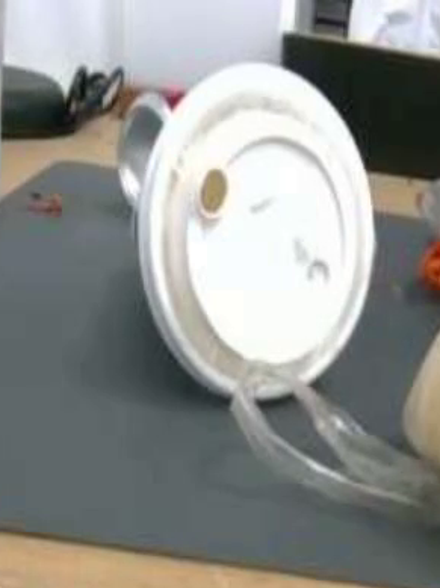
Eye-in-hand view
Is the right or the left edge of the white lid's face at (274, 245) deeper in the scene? Right.
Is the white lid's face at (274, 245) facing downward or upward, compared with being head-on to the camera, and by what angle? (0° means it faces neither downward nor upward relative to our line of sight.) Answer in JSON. {"direction": "up", "degrees": 4}
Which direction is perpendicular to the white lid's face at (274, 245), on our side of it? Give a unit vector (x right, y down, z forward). (0.29, -0.03, -0.96)
